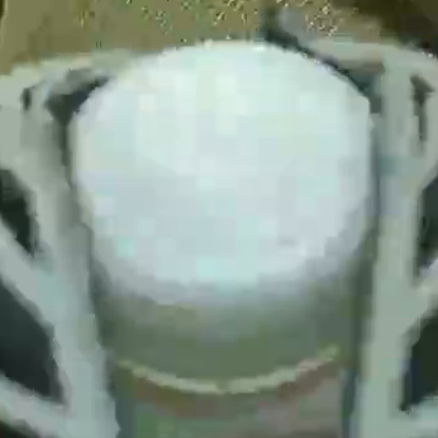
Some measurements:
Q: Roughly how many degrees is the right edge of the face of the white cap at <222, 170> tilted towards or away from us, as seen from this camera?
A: Away from us by 1°
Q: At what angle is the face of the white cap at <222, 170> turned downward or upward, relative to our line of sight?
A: Upward by 30°
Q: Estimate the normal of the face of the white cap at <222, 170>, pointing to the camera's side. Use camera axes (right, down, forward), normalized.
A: (0.02, -0.46, -0.89)
